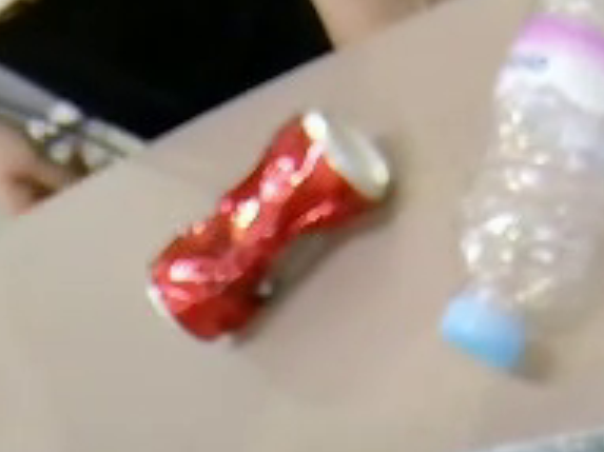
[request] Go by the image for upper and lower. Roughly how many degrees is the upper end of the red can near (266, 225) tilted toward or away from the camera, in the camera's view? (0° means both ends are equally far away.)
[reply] 24° toward
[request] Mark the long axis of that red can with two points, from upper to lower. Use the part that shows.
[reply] (361, 130) and (172, 321)
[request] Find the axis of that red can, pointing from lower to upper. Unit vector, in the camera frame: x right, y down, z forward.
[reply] x=0.66, y=-0.65, z=-0.38
